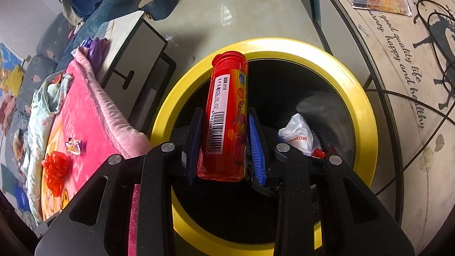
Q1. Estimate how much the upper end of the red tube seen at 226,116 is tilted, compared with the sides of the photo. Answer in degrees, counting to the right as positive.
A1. 5

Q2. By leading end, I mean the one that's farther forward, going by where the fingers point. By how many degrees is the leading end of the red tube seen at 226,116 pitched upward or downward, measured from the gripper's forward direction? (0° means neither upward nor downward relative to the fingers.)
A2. 39 degrees upward.

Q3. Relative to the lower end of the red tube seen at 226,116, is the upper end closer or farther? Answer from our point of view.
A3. Farther.

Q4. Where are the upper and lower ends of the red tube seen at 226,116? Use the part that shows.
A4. 231,51 and 220,180

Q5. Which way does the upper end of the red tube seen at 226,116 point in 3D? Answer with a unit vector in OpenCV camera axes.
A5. [0.08, -0.95, 0.31]

